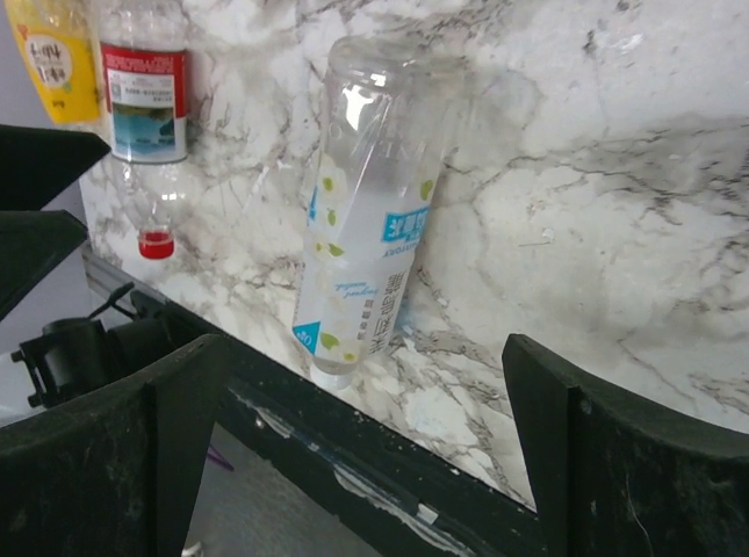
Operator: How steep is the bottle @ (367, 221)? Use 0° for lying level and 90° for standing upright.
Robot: 3°
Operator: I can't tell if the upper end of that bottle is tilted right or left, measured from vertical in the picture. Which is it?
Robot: right
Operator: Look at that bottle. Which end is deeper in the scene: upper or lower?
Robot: lower
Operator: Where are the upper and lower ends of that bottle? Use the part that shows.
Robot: (408, 43) and (328, 388)
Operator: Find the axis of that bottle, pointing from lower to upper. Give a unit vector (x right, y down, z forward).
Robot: [0.22, -0.86, -0.47]
